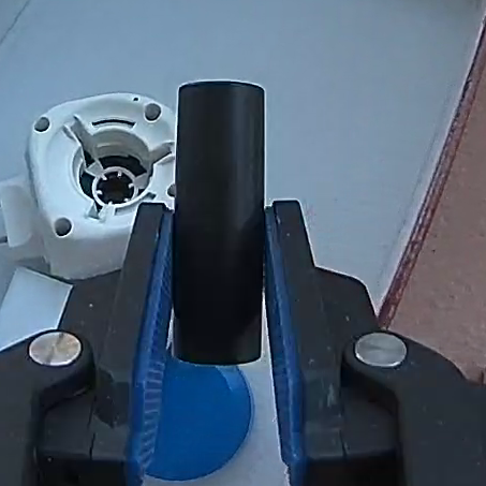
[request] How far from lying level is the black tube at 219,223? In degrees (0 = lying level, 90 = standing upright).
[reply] 22°
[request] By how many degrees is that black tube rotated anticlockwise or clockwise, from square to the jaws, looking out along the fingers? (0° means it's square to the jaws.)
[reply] Clockwise by 2°
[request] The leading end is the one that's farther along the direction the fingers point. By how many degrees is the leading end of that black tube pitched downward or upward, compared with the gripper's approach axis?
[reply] Up by 68°
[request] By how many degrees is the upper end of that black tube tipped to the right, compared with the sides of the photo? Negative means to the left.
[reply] 2
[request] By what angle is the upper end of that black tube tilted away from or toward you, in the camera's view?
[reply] Toward by 8°
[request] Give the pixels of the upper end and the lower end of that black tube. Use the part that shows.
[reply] 223,81 and 214,364
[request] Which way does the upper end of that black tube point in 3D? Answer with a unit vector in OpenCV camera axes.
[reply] x=0.03, y=-0.99, z=-0.16
